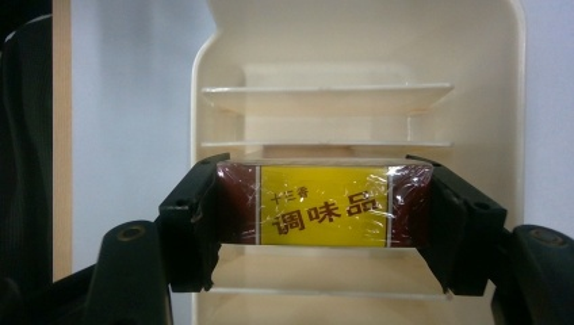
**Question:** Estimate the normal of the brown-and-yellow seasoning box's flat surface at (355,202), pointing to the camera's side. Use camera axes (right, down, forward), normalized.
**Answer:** (0.02, 0.17, -0.99)

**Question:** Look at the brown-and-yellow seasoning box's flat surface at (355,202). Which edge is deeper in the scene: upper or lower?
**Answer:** Lower.

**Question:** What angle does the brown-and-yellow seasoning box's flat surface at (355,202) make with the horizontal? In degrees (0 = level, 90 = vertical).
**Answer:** 10 degrees.

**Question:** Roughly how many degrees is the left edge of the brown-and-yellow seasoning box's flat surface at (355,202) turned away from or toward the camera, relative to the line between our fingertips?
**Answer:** Toward by 1 degree.

